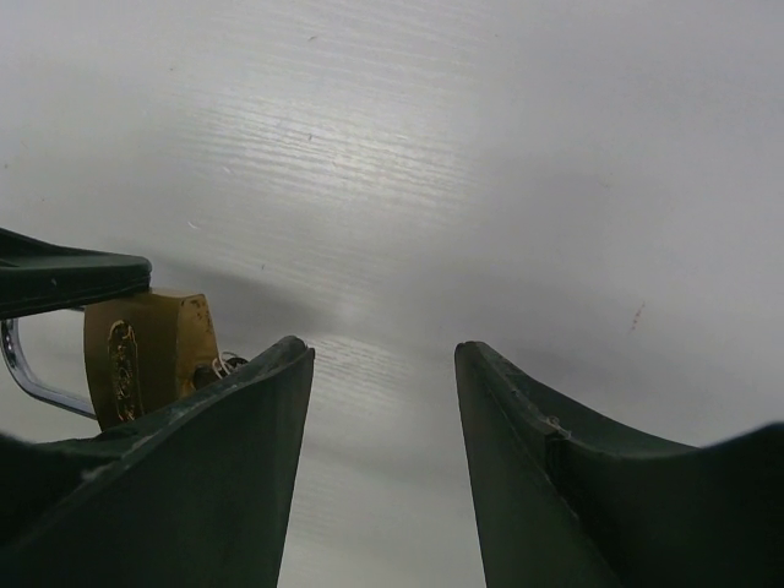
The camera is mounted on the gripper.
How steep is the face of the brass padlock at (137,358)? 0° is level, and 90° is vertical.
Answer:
17 degrees.
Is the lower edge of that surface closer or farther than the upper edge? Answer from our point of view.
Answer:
Farther.
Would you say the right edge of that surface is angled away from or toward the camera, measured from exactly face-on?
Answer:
Toward the camera.
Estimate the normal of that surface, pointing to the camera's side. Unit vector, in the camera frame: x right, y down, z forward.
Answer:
(-0.37, 0.11, -0.92)
